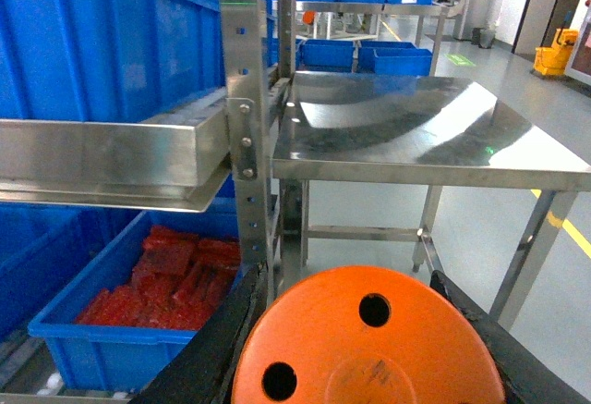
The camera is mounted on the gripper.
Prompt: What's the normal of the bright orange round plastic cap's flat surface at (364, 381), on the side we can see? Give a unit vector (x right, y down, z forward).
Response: [-0.01, -0.36, -0.93]

